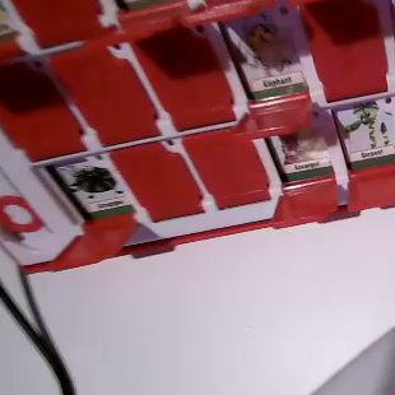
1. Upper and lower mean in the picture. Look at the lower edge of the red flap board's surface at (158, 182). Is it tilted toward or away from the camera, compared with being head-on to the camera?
away
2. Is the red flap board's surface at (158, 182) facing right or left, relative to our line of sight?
left
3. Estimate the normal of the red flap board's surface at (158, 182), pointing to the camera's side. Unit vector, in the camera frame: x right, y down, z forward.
x=-0.25, y=0.53, z=-0.81
